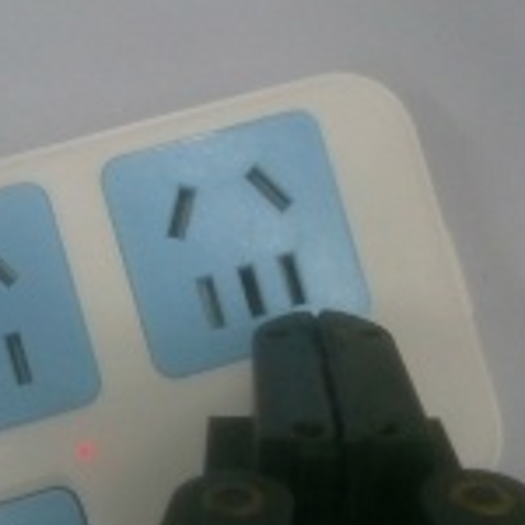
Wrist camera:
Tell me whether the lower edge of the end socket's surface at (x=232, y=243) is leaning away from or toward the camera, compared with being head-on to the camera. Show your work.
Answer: Normal (right, down, forward): (0.11, -0.13, -0.98)
Result: Toward
